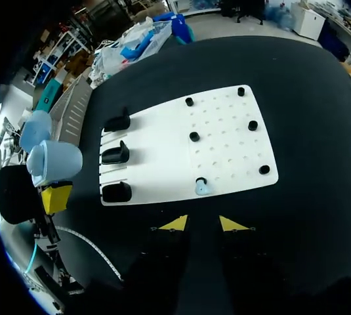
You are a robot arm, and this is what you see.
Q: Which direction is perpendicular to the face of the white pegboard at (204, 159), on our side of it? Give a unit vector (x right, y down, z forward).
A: [-0.37, -0.21, -0.91]
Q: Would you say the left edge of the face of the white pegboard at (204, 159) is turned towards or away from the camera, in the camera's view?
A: away from the camera
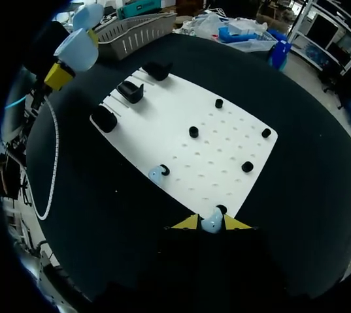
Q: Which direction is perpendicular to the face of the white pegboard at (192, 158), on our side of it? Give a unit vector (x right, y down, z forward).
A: [-0.17, -0.31, -0.94]
